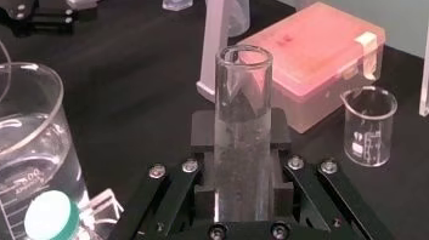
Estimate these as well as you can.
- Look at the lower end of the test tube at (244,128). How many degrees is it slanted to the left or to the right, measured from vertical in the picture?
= Left by 1 degree.
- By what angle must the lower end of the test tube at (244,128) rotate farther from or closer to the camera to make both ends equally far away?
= Turn it closer to the camera by 23 degrees.
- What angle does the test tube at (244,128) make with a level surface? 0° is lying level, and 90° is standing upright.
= 68 degrees.
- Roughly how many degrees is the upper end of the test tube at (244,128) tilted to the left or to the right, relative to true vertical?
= Right by 7 degrees.
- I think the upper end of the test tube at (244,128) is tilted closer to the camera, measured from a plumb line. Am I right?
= No.
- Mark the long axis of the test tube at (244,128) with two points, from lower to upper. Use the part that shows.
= (243,223) and (246,44)
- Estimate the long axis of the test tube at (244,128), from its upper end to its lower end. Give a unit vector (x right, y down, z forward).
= x=-0.01, y=0.93, z=0.36
